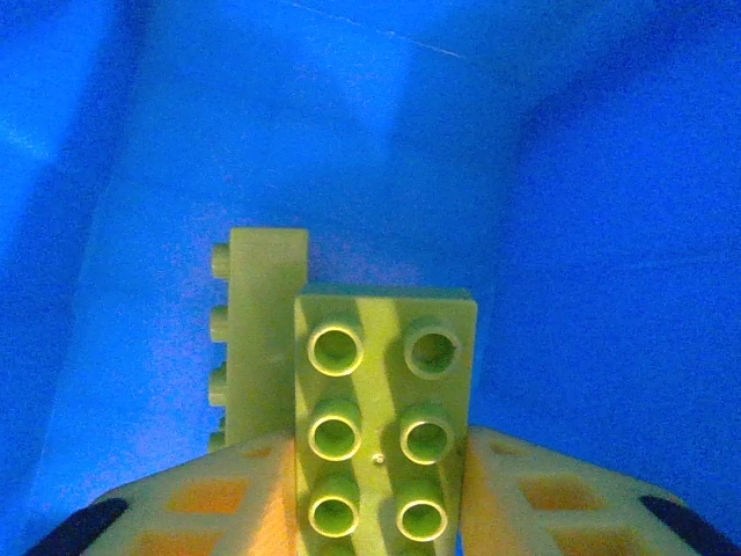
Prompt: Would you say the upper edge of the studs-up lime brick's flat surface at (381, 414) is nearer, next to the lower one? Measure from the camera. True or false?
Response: true

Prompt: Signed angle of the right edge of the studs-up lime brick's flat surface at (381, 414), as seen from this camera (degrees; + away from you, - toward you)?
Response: 2

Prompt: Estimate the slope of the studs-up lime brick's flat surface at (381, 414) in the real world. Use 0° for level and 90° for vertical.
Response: 13 degrees

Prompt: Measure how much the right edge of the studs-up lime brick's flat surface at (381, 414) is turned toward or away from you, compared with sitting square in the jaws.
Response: away from me by 2 degrees

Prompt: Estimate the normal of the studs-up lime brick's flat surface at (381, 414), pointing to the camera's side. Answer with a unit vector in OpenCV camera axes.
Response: (0.01, 0.14, -0.99)

